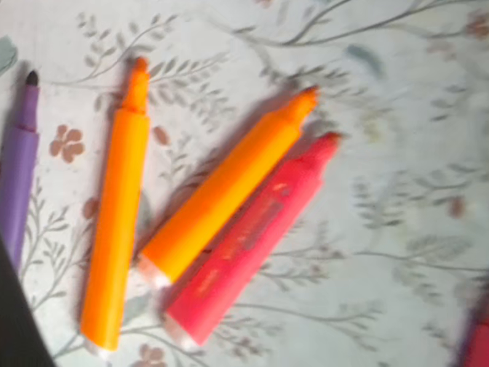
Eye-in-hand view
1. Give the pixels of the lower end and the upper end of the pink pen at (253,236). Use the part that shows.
(175,340) and (333,130)
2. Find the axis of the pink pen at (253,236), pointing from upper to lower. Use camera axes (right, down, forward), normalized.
(-0.57, 0.74, -0.36)
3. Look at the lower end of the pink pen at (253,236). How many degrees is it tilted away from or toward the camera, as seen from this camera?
toward the camera by 19 degrees
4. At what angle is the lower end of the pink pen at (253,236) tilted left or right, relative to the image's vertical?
left by 37 degrees
